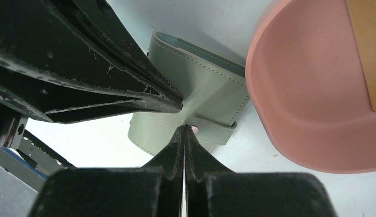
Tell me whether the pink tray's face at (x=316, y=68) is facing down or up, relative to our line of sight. Down.
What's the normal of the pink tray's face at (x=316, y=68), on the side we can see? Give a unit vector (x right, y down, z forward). x=-0.30, y=0.47, z=-0.83
